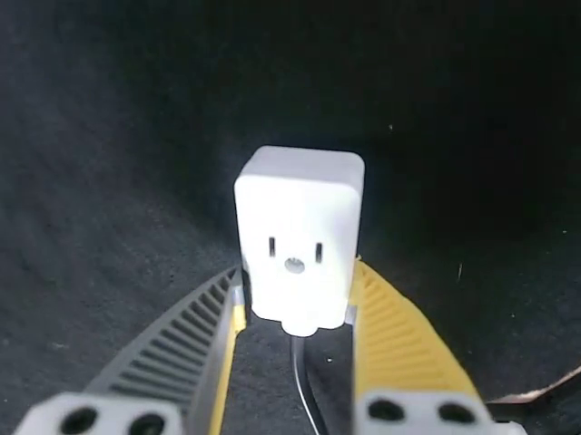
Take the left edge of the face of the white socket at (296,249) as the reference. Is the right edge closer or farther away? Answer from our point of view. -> closer
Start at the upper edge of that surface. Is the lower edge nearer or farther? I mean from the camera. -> farther
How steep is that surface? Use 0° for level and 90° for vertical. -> 11°
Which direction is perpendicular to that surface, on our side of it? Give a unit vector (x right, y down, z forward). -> [-0.13, 0.60, -0.79]
